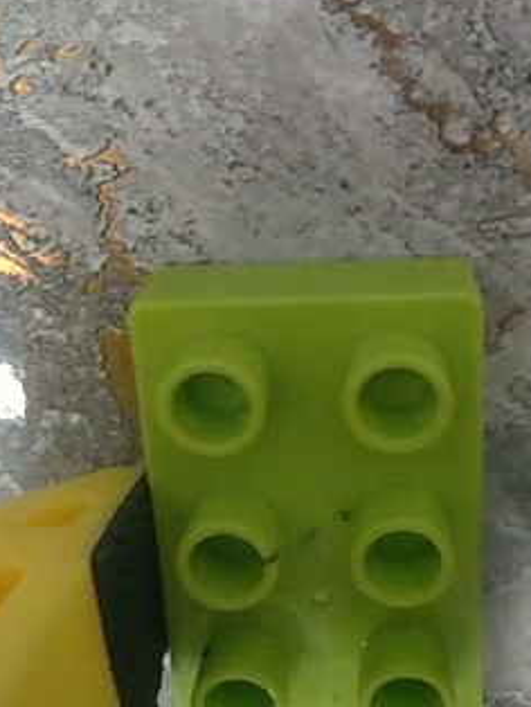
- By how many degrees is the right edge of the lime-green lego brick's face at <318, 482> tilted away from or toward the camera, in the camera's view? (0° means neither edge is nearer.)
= 2 deg toward.
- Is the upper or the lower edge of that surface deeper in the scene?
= Lower.
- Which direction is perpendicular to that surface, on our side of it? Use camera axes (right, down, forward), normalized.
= [-0.09, 0.44, -0.90]
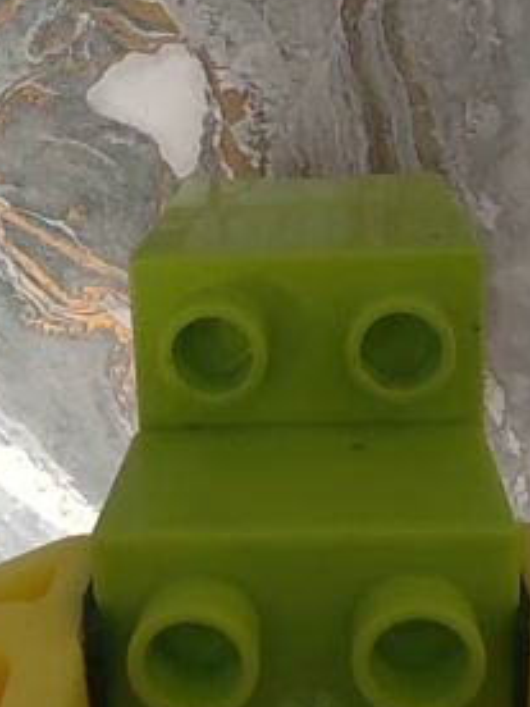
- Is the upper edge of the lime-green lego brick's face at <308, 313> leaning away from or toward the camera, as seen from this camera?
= Toward.
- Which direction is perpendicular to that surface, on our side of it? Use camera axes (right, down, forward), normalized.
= [-0.04, 0.27, -0.96]
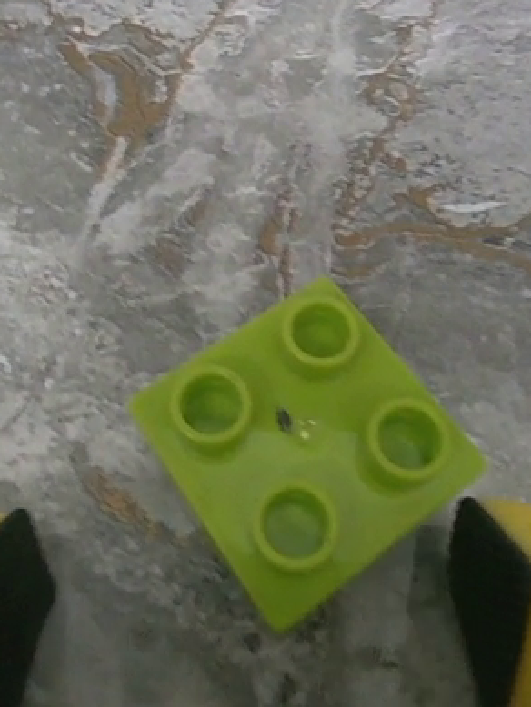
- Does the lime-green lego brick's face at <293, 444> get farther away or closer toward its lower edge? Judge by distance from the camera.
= Closer.
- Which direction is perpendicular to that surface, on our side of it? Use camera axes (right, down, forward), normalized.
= [0.00, -0.34, -0.94]
